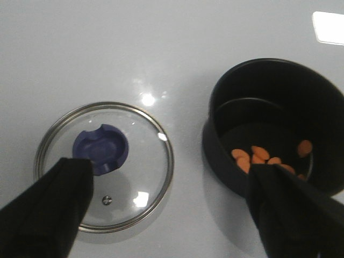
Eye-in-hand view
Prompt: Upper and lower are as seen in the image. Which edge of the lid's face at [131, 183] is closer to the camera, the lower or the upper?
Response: lower

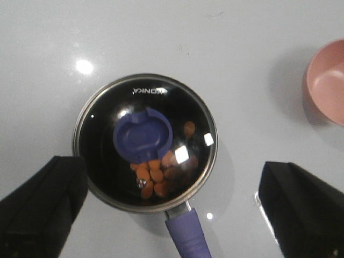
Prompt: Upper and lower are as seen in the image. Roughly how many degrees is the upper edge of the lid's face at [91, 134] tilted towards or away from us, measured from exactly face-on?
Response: away by 7 deg

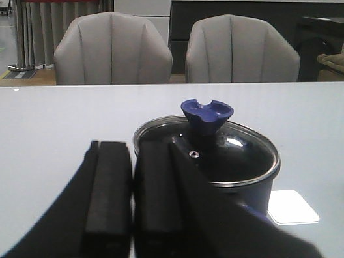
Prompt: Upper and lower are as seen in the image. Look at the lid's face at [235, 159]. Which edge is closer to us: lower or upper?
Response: lower

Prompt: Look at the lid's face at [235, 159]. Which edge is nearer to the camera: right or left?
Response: left

